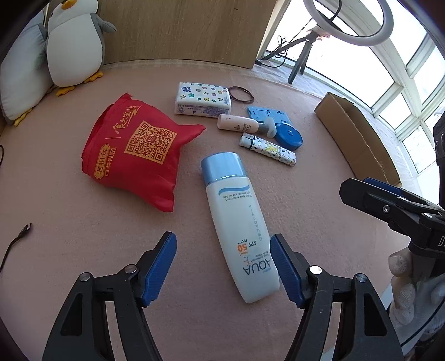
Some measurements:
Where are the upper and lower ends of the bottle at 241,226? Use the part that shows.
217,153 and 263,299
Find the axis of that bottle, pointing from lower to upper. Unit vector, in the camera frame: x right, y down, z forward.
x=-0.28, y=-0.90, z=0.33
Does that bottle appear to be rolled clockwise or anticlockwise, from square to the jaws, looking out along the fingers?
anticlockwise
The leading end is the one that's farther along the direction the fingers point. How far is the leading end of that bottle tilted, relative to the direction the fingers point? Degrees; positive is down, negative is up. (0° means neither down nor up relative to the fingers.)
-58
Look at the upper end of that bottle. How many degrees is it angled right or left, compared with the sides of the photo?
18 deg left
